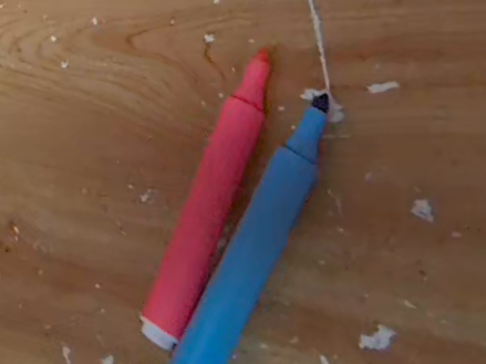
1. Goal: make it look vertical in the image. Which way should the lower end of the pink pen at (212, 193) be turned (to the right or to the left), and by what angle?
Turn it right by 21 deg.
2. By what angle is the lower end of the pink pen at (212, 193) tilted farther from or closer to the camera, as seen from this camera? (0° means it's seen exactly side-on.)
Closer by 5 deg.
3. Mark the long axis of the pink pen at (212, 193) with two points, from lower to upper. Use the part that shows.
(156, 344) and (266, 50)
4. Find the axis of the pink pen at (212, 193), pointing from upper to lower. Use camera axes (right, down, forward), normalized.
[-0.41, 0.91, -0.10]
